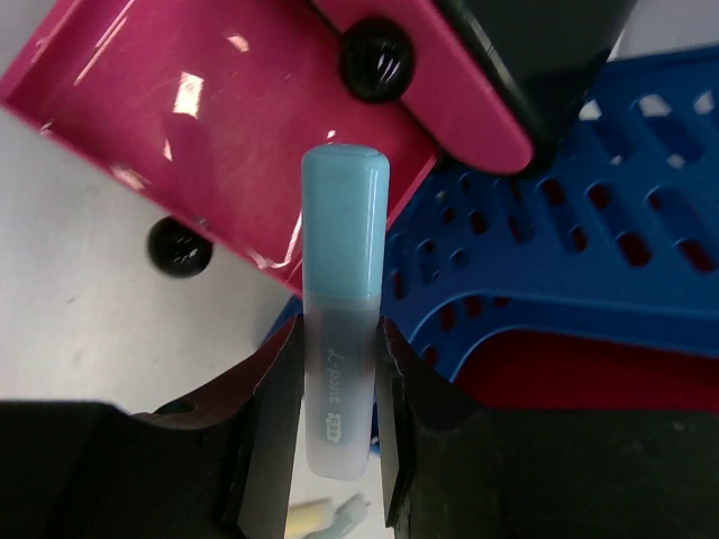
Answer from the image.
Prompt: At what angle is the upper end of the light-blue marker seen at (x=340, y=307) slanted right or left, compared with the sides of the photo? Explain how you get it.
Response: Ends: upper (x=345, y=144); lower (x=335, y=478)
Result: Right by 2°.

